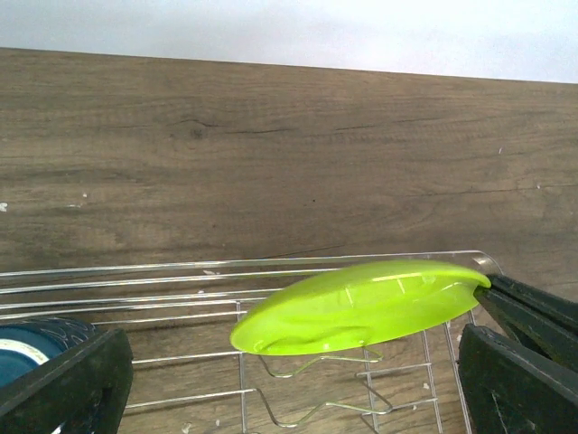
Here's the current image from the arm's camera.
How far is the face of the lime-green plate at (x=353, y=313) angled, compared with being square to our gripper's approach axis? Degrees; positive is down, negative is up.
30

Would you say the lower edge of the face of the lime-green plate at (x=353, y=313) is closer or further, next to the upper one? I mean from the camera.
Further.

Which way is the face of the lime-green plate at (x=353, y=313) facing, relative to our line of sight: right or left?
Right.

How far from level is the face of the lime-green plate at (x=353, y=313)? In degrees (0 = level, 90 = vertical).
72°.

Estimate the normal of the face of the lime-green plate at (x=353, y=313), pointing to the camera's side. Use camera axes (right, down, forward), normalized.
[0.15, 0.81, -0.57]

